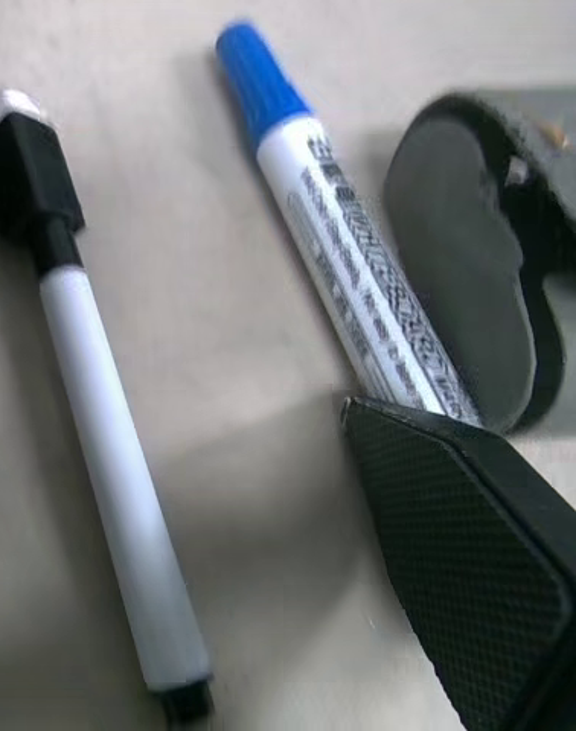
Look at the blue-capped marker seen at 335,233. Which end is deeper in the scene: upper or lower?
upper
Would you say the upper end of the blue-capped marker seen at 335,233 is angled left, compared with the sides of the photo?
yep
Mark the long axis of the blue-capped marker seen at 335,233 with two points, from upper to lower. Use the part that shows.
229,26 and 438,438
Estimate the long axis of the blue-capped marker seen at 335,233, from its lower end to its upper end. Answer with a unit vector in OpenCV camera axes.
x=-0.36, y=-0.89, z=0.27
